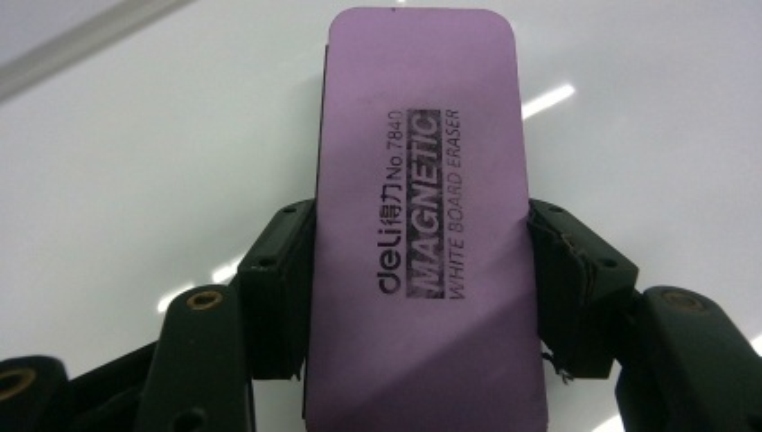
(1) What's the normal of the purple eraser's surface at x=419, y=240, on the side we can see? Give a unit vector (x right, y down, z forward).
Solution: x=0.03, y=-0.23, z=-0.97
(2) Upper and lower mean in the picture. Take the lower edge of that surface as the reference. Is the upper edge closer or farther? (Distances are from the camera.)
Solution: farther
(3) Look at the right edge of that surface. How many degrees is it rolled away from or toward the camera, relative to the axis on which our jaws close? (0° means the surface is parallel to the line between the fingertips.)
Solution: away by 1°
